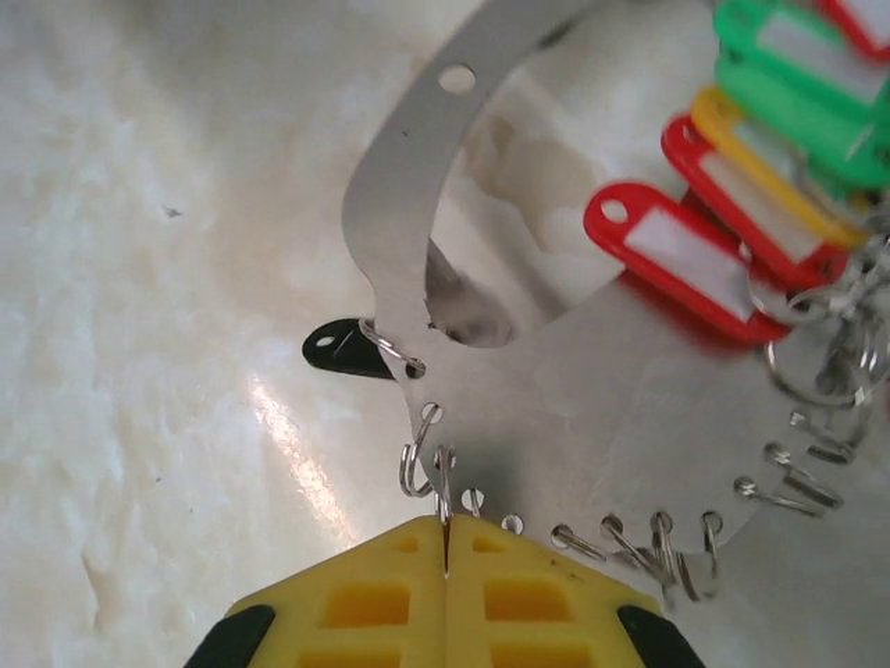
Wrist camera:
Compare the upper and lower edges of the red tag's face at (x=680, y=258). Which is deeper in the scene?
the upper edge

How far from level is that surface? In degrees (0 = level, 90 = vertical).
16°

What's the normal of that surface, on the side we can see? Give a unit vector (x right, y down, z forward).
x=-0.03, y=-0.32, z=-0.95

